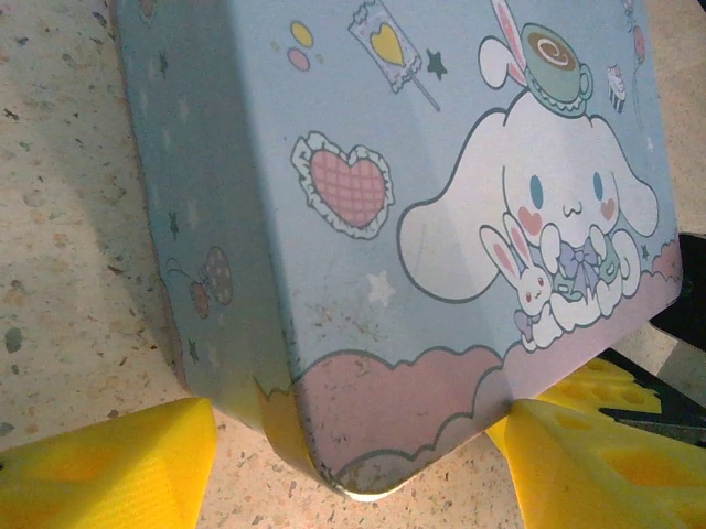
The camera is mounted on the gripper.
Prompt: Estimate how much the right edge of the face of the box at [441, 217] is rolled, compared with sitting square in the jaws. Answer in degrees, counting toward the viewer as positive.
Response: -37

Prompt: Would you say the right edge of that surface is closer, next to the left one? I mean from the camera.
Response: No

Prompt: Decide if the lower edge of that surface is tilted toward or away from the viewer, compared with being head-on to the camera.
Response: Toward

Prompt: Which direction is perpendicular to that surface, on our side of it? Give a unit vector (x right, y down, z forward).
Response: (0.58, -0.08, -0.81)

